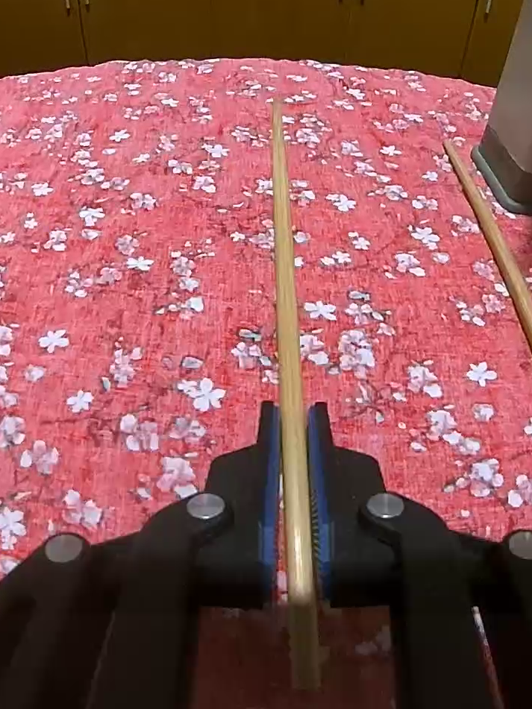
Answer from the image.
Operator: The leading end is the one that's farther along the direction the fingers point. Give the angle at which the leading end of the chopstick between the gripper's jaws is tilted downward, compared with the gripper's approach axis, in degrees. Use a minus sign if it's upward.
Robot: -32
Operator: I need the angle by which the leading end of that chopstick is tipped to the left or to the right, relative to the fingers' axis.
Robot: 2 degrees left
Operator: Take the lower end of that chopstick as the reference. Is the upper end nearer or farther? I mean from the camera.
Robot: farther
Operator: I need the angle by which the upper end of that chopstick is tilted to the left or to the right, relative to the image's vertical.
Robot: 3 degrees left
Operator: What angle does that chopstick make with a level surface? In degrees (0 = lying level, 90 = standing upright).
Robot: 5 degrees
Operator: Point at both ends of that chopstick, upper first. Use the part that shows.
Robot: 278,98 and 305,689
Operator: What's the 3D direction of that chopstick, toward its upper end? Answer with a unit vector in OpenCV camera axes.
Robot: (0.00, -0.80, 0.60)
